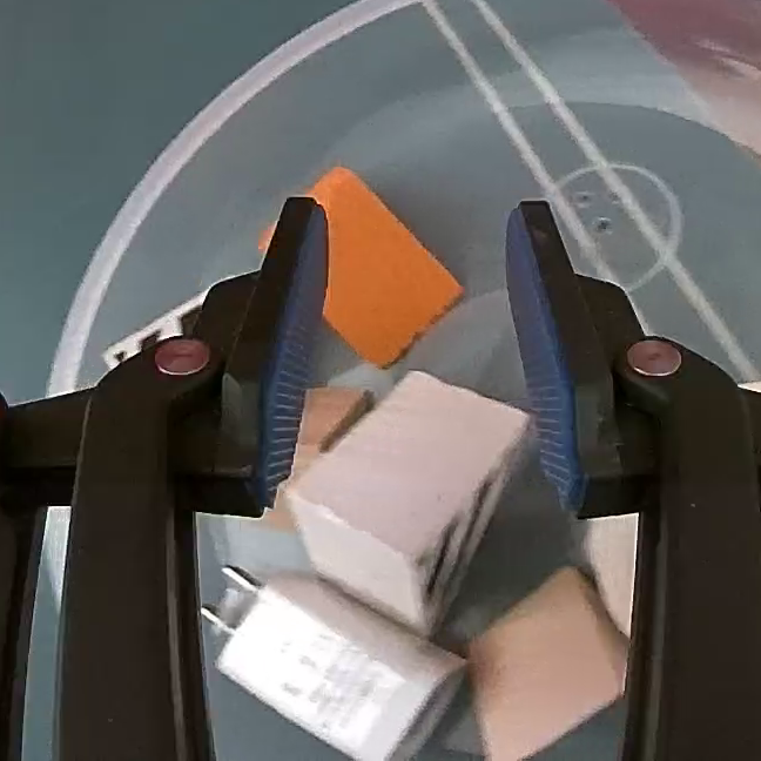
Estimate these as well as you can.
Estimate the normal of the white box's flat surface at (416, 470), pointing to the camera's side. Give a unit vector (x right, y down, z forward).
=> (-0.08, -0.66, -0.74)
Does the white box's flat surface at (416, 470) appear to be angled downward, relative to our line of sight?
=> No.
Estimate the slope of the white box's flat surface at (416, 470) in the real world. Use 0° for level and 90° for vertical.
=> 31°.
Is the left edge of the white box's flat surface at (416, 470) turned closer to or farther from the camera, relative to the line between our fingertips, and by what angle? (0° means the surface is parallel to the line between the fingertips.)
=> 3° farther from the camera.
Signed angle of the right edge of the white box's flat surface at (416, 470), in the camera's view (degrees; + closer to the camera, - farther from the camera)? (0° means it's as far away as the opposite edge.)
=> 4
